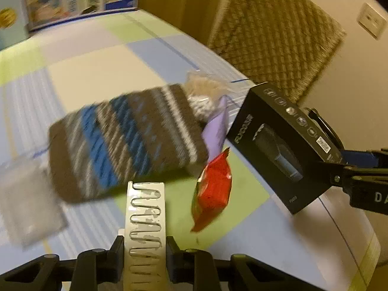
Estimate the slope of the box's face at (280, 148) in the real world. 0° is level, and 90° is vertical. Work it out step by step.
Normal (right, down, forward): x=-0.72, y=0.38, z=-0.58
Up: x=0.28, y=-0.60, z=-0.75
Result: 90°.
